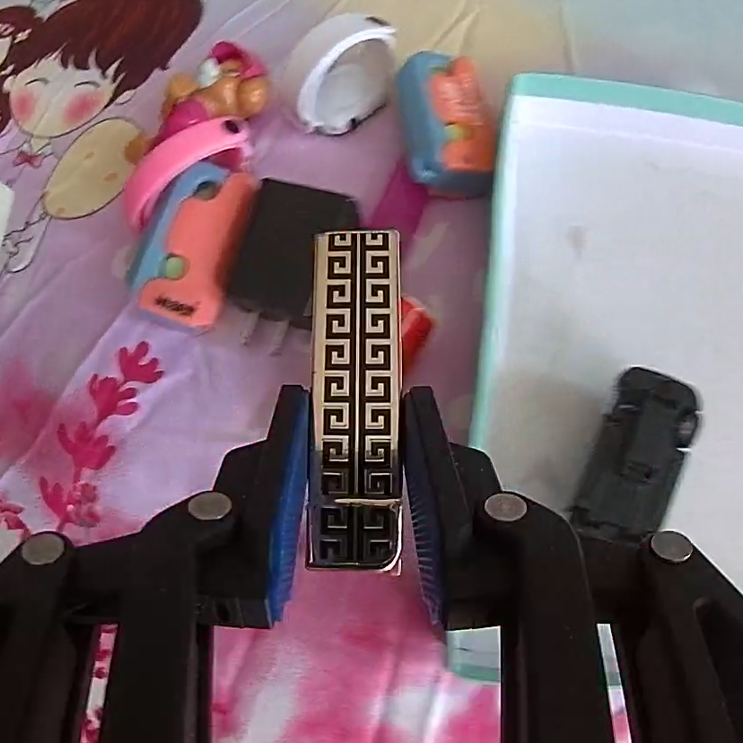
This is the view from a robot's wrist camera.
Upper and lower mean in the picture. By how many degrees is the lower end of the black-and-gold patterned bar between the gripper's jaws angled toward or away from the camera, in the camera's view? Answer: toward by 8 degrees
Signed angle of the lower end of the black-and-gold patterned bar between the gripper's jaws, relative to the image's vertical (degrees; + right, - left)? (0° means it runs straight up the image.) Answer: -1
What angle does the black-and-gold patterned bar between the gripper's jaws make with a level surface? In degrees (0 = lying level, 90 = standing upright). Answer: 4 degrees
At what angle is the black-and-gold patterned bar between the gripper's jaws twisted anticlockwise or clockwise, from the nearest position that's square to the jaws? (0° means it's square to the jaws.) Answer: clockwise by 1 degree
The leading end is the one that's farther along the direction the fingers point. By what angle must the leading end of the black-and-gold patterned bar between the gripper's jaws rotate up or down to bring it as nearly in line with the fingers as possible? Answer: turn it down by 53 degrees
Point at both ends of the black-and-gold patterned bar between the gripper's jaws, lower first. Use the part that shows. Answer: 353,571 and 359,227
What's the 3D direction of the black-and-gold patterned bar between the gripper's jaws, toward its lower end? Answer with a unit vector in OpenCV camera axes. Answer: x=-0.01, y=0.98, z=-0.18
